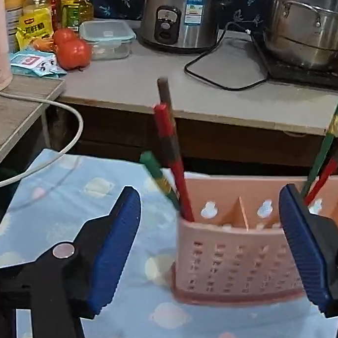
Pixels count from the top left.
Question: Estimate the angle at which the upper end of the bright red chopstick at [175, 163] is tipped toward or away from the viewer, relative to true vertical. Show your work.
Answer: Ends: upper [160, 103]; lower [191, 222]
Axis, lower to upper (right, down, forward): [-0.21, -0.75, -0.63]
Up: [0.05, -0.75, -0.66]
Result: 0 degrees

